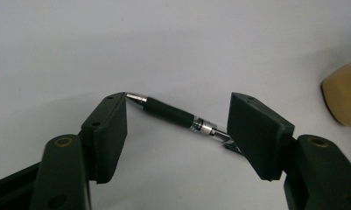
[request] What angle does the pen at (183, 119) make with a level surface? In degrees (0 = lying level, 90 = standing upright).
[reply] 0°
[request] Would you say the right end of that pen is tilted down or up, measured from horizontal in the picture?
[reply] down
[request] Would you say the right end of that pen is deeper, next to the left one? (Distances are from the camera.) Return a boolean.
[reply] true
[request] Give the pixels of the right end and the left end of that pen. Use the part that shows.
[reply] (245, 146) and (125, 94)
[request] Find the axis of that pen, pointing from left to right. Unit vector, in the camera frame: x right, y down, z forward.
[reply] x=0.88, y=0.40, z=0.25
